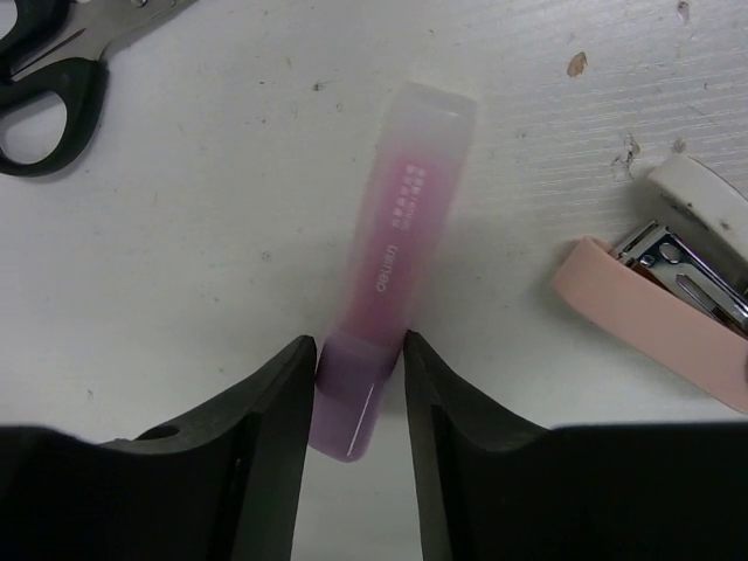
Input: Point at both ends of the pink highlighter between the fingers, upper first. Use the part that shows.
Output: (438, 89) and (330, 457)
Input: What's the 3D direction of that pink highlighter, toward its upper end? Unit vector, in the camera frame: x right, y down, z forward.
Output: [0.27, -0.94, -0.19]
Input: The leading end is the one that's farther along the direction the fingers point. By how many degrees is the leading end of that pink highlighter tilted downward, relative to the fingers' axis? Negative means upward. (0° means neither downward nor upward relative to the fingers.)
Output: -52
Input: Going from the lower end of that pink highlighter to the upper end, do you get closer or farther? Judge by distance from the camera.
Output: closer
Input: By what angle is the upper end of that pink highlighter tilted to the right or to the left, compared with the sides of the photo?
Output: 16 degrees right
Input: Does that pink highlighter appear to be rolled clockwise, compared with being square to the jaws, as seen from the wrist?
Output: yes
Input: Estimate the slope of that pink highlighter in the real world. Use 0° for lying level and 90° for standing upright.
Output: 10 degrees
